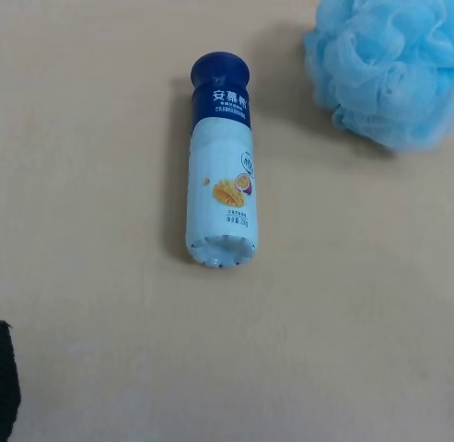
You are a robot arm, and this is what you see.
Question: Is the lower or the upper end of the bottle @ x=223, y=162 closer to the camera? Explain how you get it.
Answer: Ends: lower x=224, y=267; upper x=222, y=52
Axis, upper to lower (right, down, forward): (0.01, 0.87, -0.50)
Result: The lower end.

